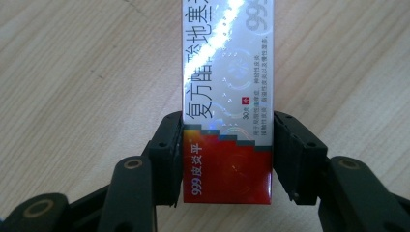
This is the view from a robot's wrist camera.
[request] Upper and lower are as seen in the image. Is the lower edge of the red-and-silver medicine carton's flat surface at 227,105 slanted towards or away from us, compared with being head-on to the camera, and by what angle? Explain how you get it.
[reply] Normal (right, down, forward): [-0.06, 0.06, -1.00]
Result: Away by 1 degree.
